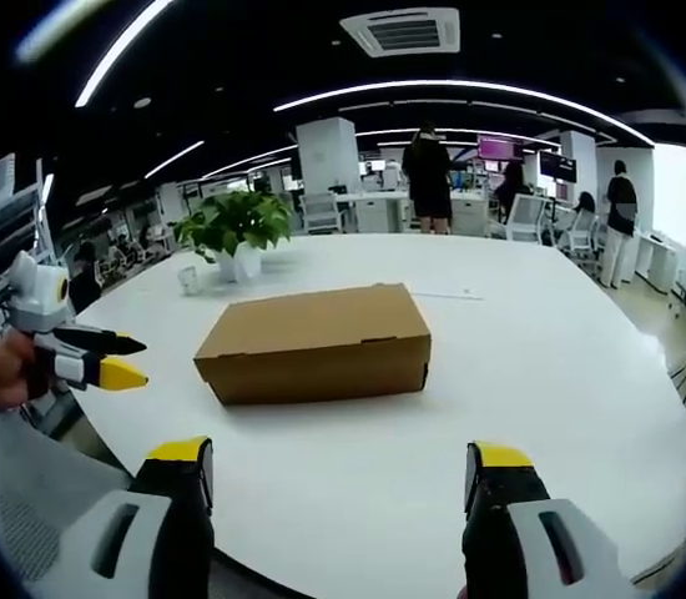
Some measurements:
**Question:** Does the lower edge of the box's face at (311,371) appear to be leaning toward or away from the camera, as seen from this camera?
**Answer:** away

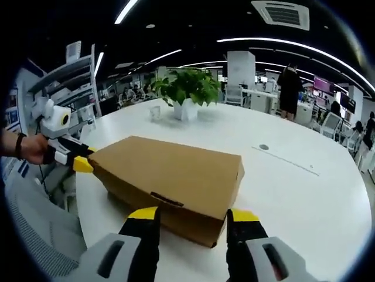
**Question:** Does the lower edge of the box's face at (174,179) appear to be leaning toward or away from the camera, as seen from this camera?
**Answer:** toward

